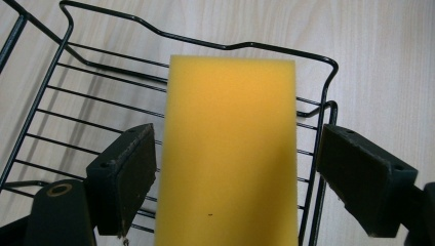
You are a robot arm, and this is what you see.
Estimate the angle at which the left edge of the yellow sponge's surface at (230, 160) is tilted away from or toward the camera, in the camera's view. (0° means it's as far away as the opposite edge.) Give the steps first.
Normal (right, down, forward): x=0.01, y=-0.20, z=-0.98
Result: 4 deg toward
